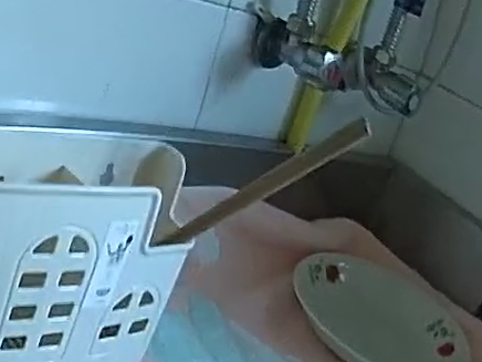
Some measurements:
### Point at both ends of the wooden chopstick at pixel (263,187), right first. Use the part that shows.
(368,125) and (155,249)

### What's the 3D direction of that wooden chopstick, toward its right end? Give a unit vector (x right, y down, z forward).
[0.85, -0.49, -0.16]

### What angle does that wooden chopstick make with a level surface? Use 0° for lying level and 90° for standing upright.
53 degrees

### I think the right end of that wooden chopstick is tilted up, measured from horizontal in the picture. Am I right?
yes

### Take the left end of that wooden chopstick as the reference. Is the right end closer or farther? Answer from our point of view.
closer

